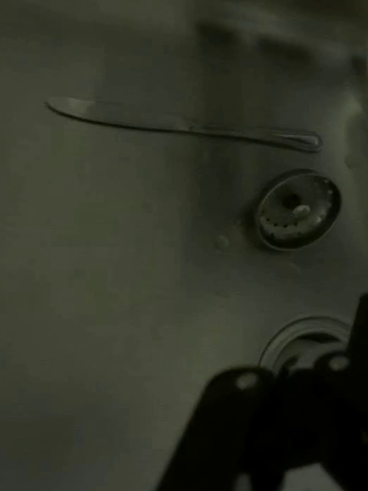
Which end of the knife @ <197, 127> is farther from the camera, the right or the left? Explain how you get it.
Ends: right <322, 146>; left <44, 104>
Axis, left to right (right, down, forward): (0.98, 0.01, 0.22)
Result: The right end.
